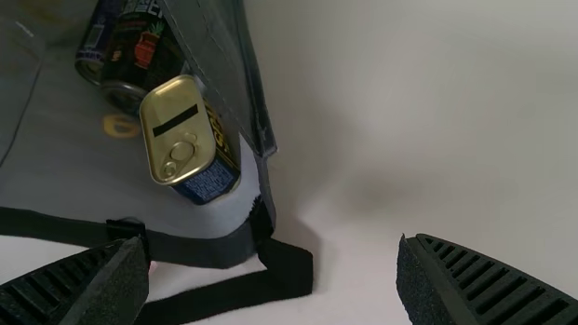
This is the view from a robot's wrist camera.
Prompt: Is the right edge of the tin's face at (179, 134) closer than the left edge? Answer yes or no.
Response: Yes

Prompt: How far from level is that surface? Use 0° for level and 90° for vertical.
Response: 2°

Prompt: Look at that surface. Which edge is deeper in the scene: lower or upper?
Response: Upper

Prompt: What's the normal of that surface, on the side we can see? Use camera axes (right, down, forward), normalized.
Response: (-0.31, -0.48, -0.82)

